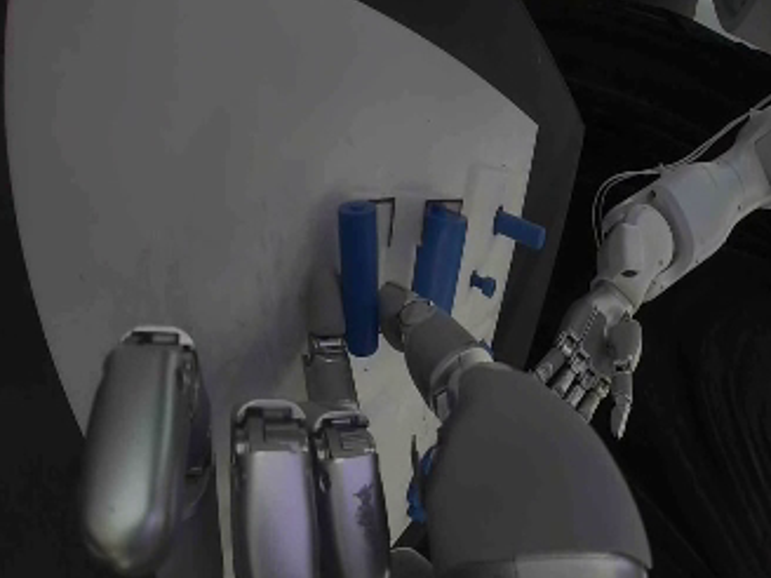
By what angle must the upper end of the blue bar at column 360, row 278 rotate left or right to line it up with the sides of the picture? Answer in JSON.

{"turn": "right", "degrees": 2}

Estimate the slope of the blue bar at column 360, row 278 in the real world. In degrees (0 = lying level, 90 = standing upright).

0 degrees

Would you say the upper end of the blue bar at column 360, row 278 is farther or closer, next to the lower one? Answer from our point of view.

closer

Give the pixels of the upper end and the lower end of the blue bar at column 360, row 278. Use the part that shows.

column 358, row 200 and column 363, row 355

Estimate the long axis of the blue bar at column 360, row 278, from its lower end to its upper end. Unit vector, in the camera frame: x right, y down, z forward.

(0.00, -0.89, -0.46)

